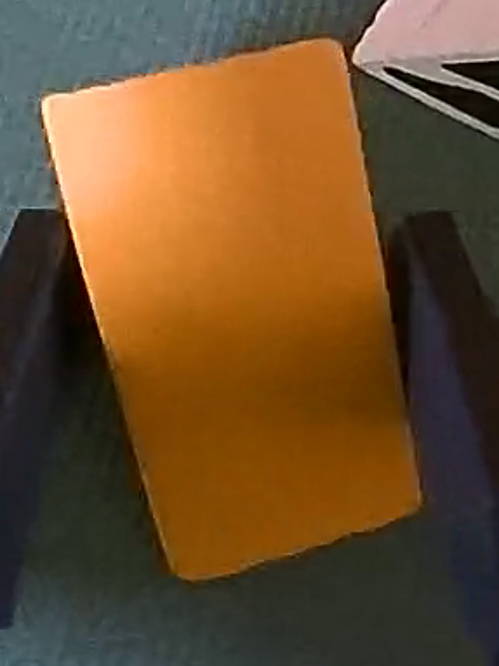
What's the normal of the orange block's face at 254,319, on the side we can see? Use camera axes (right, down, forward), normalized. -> (0.21, 0.39, -0.90)
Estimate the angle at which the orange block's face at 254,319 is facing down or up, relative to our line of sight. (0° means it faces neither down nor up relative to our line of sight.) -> down by 22 degrees
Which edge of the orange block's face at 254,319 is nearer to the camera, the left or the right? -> left
